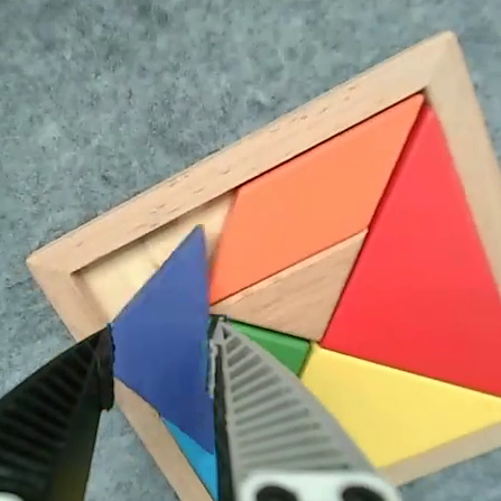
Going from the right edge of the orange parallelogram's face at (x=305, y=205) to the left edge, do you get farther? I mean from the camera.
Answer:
no
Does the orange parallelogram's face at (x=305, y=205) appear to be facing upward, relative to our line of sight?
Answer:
no
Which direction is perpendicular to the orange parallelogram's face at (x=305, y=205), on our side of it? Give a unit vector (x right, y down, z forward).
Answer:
[0.14, 0.27, -0.95]
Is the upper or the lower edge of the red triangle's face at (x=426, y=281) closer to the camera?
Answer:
upper
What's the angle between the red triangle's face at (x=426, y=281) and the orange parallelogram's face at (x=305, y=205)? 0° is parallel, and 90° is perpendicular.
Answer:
2 degrees
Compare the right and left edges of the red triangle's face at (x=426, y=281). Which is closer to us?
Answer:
left
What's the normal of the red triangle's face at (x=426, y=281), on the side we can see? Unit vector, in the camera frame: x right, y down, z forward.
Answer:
[0.17, 0.28, -0.94]
